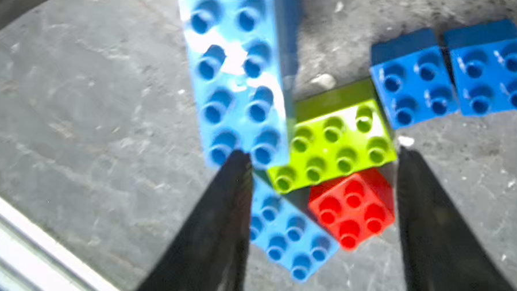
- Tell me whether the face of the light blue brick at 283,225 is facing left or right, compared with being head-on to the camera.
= left
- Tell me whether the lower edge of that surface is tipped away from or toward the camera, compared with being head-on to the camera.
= away from the camera
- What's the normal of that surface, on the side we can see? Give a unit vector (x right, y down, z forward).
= [-0.23, 0.61, -0.76]
